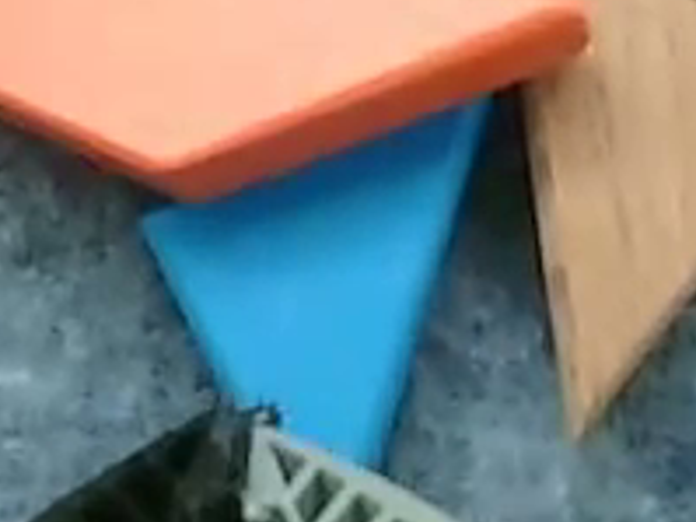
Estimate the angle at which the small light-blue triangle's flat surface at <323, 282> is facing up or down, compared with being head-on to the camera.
2 degrees up.
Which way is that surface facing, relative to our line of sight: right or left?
Left.
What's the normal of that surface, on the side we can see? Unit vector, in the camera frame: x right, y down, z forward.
x=-0.17, y=-0.05, z=-0.98
